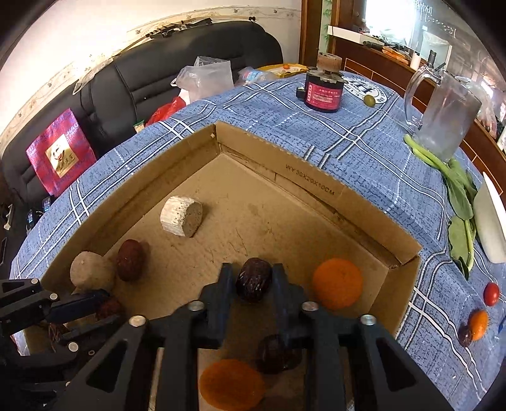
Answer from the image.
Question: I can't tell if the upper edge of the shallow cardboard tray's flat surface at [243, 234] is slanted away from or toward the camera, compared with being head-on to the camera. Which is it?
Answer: Away.

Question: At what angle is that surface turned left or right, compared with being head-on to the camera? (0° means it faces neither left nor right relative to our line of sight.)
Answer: Left by 4 deg.

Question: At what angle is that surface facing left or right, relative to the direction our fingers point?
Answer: Left by 3 deg.

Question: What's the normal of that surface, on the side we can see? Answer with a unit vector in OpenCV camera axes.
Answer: (-0.02, -0.56, -0.83)

